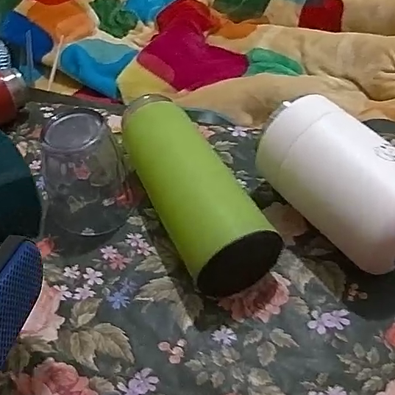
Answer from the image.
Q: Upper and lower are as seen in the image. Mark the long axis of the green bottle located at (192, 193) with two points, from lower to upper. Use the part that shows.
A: (253, 283) and (133, 101)
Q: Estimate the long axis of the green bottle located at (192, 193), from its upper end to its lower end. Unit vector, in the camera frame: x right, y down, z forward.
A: [0.44, 0.66, -0.61]
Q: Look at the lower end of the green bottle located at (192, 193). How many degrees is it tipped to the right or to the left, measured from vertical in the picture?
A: right by 33°
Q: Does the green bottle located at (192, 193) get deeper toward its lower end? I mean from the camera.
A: no
